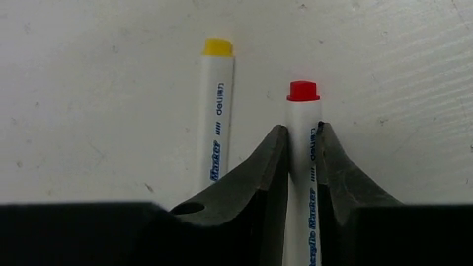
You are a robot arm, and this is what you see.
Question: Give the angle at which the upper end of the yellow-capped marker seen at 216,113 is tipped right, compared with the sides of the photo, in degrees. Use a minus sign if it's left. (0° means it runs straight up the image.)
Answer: 3

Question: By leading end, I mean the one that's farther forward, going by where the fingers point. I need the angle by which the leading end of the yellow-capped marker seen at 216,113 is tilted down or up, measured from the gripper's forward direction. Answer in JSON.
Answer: {"direction": "up", "degrees": 45}

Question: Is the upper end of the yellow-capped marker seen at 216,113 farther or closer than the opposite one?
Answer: Closer

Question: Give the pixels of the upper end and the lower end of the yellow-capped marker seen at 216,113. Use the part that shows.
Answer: 220,38 and 211,191

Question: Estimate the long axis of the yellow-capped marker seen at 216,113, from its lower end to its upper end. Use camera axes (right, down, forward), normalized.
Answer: [0.05, -0.97, -0.22]

